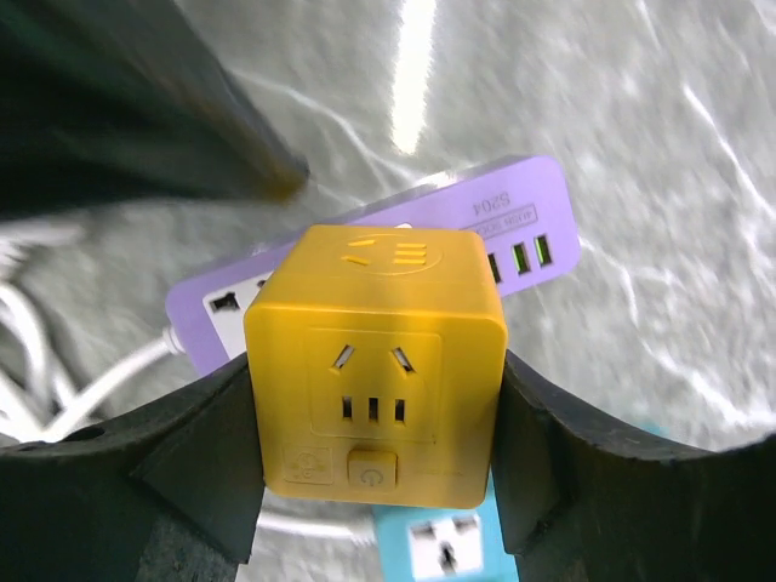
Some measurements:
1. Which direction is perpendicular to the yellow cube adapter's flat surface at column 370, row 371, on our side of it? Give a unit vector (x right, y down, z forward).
(-0.09, 0.39, -0.92)
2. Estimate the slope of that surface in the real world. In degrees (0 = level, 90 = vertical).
13°.
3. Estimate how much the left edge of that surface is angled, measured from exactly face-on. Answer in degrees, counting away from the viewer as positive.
8
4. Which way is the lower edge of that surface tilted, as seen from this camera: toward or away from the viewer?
Away from the viewer.
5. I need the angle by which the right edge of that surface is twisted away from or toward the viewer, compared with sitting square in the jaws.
3° toward the viewer.
